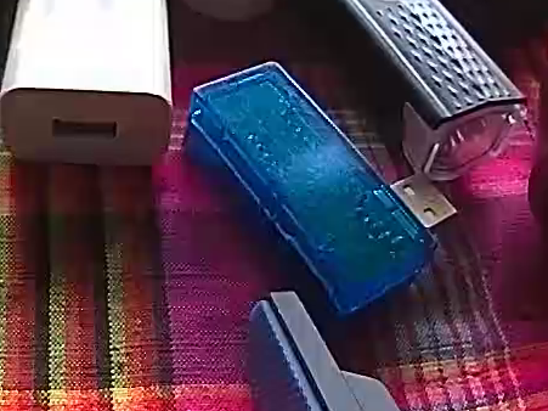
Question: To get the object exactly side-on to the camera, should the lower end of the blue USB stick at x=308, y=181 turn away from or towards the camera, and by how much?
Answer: Turn it away from the camera by 20 deg

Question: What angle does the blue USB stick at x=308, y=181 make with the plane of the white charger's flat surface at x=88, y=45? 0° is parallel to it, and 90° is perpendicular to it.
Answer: 4 deg

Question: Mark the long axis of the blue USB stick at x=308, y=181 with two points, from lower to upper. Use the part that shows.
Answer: x=402, y=291 and x=211, y=73

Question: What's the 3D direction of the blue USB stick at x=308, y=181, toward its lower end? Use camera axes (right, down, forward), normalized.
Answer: [0.61, 0.72, -0.33]

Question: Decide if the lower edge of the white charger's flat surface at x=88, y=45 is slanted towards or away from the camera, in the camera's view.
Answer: Towards the camera

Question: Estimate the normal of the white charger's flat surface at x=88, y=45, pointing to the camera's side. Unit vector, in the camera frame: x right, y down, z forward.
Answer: [0.21, -0.62, -0.75]

